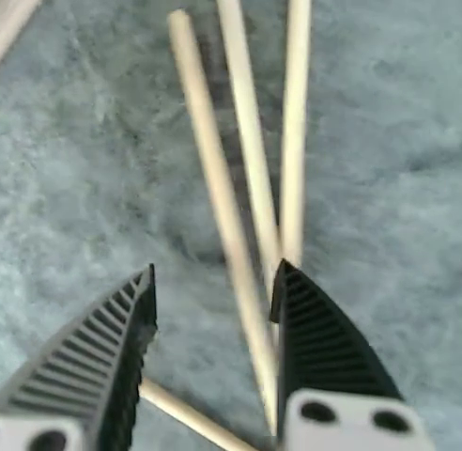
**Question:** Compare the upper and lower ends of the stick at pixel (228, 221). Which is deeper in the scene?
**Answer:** Lower

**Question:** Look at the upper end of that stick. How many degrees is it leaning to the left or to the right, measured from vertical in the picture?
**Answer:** 14° left

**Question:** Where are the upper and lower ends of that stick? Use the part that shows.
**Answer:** (176, 11) and (281, 432)

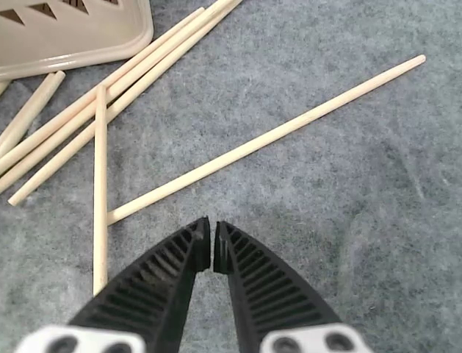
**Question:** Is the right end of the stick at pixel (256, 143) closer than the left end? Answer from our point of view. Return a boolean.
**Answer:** False

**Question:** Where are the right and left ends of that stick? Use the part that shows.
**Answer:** (425, 57) and (106, 220)

